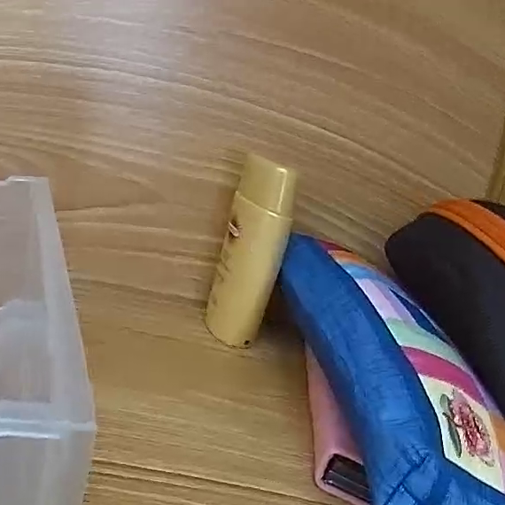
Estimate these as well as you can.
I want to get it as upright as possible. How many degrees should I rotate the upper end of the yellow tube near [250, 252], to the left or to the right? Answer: turn it right by 3°
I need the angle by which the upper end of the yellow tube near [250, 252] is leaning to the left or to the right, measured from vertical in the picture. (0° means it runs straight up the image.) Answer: right by 12°
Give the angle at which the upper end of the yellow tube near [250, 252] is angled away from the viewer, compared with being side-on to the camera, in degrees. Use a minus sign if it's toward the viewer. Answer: -15
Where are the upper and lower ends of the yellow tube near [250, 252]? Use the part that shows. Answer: [268, 158] and [227, 346]
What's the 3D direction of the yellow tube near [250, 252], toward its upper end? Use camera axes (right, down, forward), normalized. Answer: [0.26, -0.93, -0.26]
